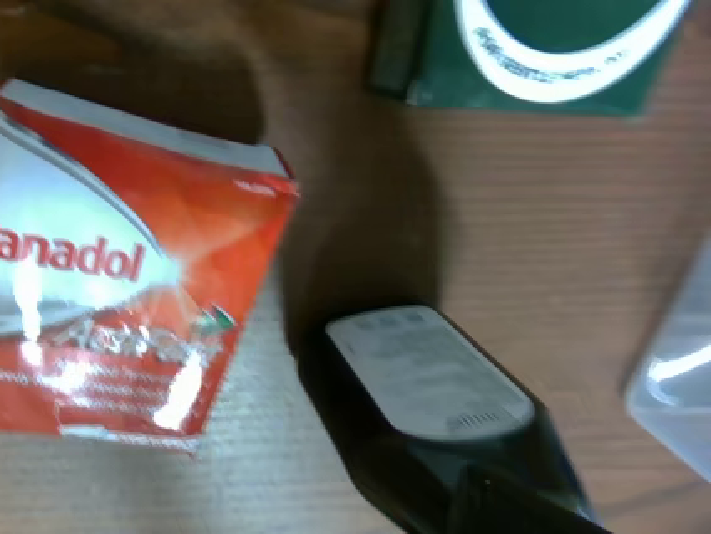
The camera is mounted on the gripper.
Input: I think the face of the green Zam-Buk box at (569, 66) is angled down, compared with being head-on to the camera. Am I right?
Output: yes
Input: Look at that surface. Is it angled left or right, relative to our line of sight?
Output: right
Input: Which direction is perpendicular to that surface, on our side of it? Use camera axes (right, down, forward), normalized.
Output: (0.38, 0.43, -0.81)
